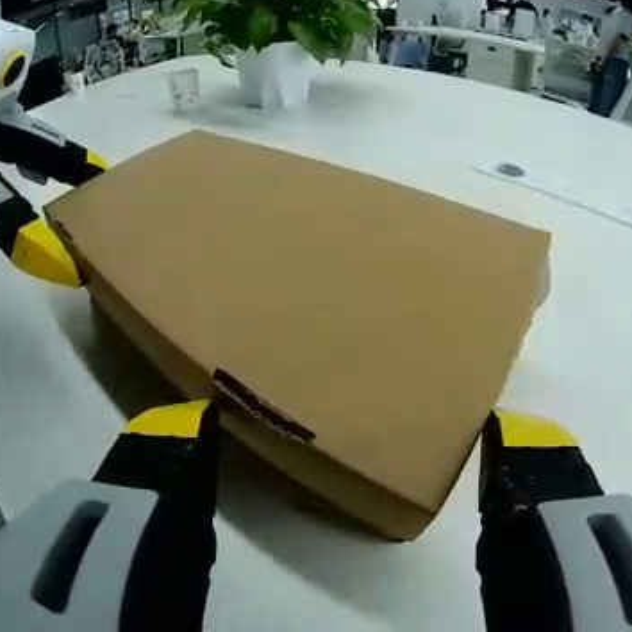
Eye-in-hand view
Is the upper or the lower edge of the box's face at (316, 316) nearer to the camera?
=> lower
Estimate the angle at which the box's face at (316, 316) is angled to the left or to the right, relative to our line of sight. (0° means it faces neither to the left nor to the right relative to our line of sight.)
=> left by 5°
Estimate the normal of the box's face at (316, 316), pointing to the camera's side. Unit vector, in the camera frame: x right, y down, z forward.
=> [-0.06, -0.67, -0.74]
